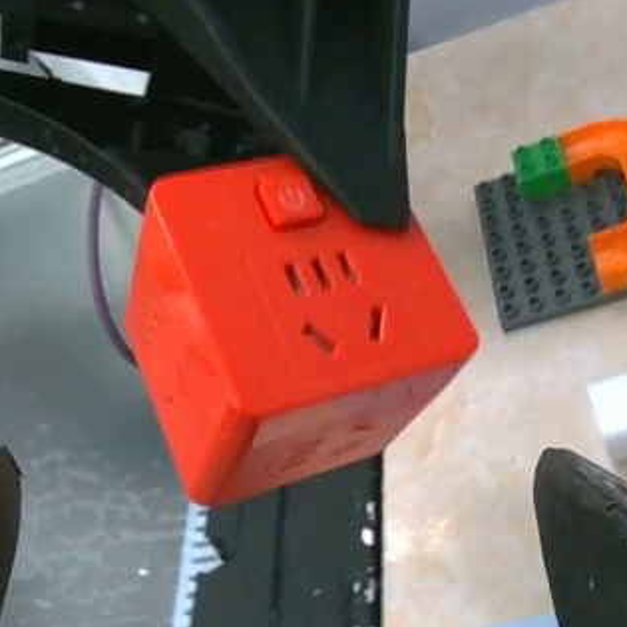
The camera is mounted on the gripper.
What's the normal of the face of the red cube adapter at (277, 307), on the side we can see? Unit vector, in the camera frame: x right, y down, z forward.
(0.28, -0.46, -0.84)
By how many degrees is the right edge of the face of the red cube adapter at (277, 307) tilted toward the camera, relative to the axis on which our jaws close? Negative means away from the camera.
-15
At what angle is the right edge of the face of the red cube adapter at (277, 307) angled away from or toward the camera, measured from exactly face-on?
Away by 16 deg
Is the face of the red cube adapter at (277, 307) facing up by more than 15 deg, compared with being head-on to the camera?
Yes
